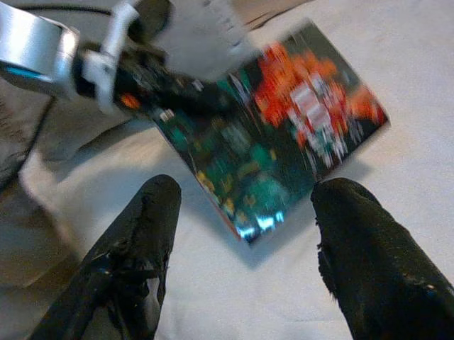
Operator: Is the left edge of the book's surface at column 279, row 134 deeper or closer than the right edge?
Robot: Closer.
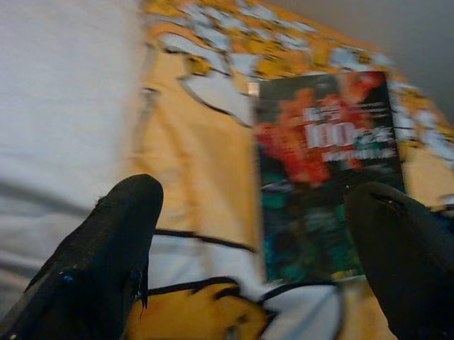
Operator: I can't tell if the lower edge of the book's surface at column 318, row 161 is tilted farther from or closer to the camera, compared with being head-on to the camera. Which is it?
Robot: Closer.
